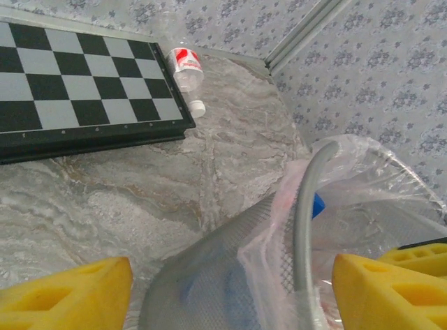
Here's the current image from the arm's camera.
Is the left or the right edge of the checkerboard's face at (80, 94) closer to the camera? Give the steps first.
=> Normal (right, down, forward): (0.56, -0.43, -0.71)
Result: left
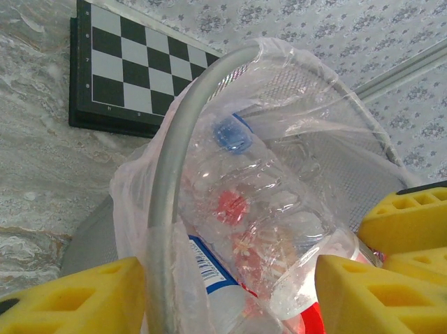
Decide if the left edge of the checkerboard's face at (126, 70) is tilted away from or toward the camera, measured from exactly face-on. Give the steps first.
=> Normal (right, down, forward): (0.62, -0.33, -0.71)
Result: toward
